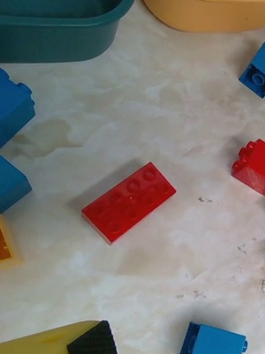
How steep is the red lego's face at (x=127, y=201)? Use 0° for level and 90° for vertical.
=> 3°
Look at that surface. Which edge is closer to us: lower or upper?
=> lower
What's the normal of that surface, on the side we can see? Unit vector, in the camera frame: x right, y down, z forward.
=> (0.08, -0.34, -0.94)
